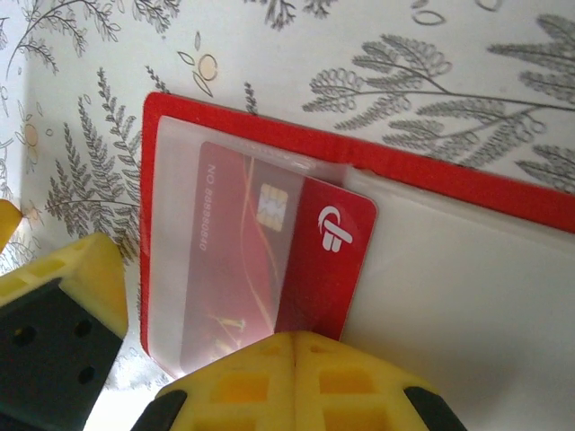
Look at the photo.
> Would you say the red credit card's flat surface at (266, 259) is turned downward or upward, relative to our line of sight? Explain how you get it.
Normal (right, down, forward): x=-0.57, y=0.19, z=-0.80
Result: Down
